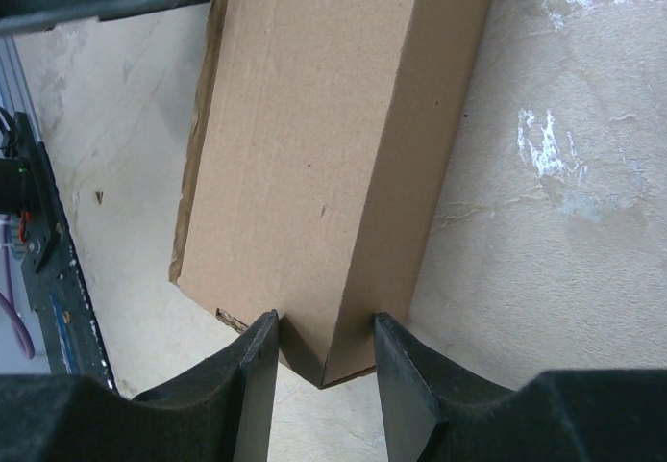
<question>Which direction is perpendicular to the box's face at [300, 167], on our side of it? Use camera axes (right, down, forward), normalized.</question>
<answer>x=-0.62, y=-0.04, z=-0.78</answer>
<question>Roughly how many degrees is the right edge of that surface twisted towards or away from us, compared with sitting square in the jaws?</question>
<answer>Towards by 39 degrees.</answer>
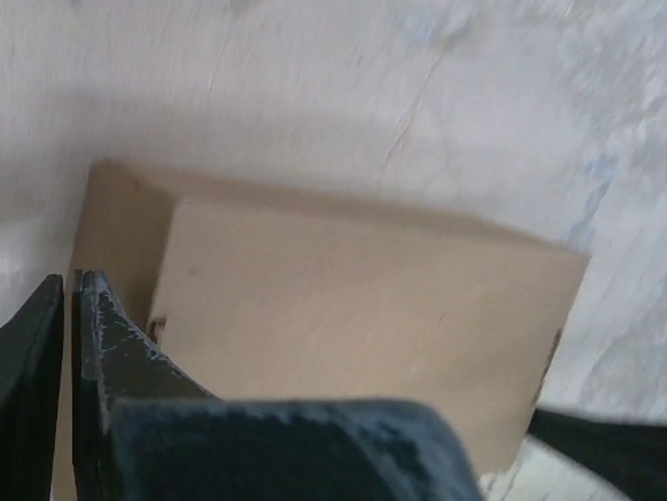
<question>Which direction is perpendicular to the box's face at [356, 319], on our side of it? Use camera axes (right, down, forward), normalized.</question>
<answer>x=0.69, y=0.30, z=-0.66</answer>
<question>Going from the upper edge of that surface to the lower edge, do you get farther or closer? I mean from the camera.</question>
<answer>Farther.</answer>
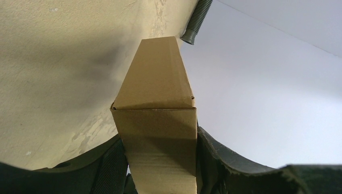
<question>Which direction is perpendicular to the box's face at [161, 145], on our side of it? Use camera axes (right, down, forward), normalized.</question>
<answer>x=-0.03, y=0.48, z=-0.88</answer>
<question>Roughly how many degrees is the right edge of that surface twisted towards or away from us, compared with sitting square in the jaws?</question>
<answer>Towards by 2 degrees.</answer>
